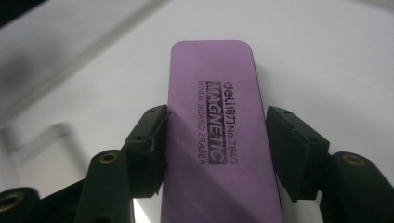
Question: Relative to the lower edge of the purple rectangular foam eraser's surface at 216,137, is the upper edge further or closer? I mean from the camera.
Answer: further

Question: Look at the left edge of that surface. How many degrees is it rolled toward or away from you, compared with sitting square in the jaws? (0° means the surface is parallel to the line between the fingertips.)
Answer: away by 1°

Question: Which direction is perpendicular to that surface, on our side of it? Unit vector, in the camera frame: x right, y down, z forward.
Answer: [-0.02, -0.45, -0.90]

